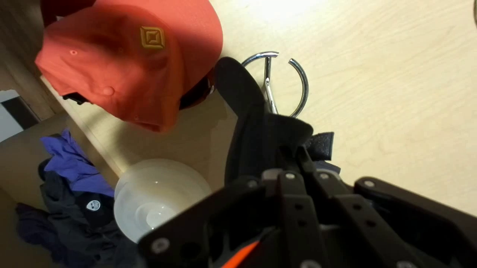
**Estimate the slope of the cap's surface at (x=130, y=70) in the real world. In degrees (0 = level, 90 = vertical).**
15 deg

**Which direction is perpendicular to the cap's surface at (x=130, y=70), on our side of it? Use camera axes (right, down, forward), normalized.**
x=0.05, y=0.15, z=-0.99

